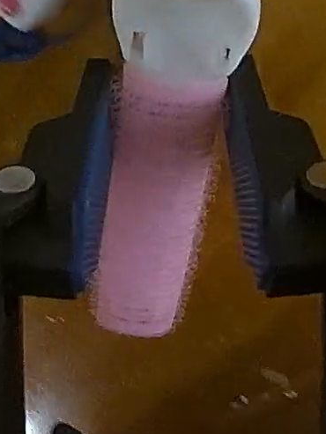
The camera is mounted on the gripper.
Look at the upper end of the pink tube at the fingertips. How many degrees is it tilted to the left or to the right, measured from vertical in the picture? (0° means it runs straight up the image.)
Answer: 10 deg right
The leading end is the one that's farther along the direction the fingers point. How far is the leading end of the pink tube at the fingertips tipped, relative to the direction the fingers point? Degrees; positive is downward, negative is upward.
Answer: -74
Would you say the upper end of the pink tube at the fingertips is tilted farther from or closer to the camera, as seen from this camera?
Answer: closer
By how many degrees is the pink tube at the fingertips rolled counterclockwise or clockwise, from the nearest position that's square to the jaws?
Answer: 10 deg CW
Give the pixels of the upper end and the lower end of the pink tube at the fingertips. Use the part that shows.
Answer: 179,72 and 131,335
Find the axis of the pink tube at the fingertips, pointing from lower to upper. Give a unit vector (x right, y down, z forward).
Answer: x=0.16, y=-0.87, z=-0.47
